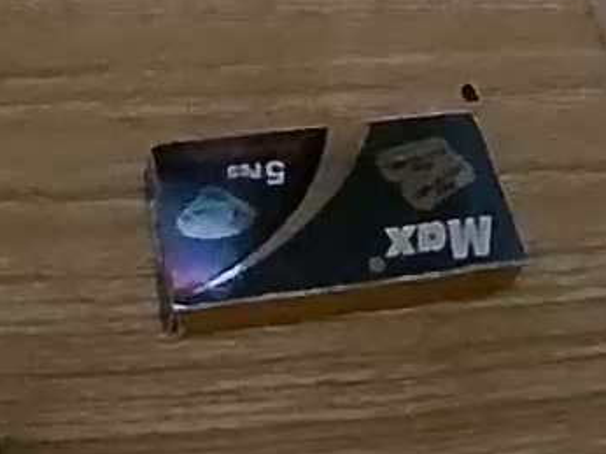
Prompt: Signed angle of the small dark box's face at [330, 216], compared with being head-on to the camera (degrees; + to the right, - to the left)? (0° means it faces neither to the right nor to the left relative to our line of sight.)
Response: 6

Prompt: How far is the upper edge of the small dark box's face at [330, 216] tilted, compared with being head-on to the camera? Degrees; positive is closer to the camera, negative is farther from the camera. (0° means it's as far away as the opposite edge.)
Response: -32

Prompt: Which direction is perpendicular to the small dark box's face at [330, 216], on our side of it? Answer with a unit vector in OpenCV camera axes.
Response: x=0.07, y=-0.52, z=-0.85

